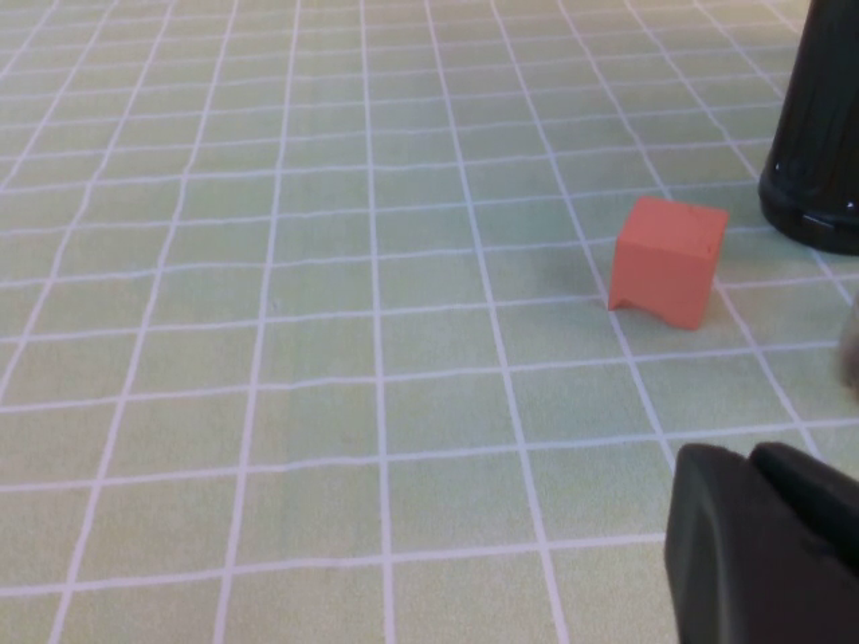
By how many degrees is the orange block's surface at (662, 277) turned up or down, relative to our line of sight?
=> Down by 34°.
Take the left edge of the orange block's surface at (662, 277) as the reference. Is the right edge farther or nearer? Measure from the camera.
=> Nearer.
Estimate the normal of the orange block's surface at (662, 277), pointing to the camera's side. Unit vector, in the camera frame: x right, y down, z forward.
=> [-0.42, 0.59, -0.69]
